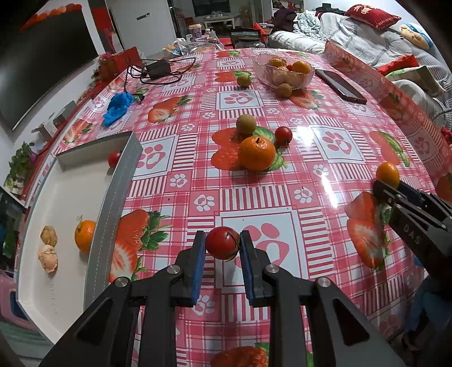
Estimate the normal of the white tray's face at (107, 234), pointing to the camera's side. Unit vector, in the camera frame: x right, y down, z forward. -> (1.00, 0.00, -0.01)
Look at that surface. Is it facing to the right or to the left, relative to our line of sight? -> Right.
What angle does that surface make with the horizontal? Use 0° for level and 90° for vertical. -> 85 deg.
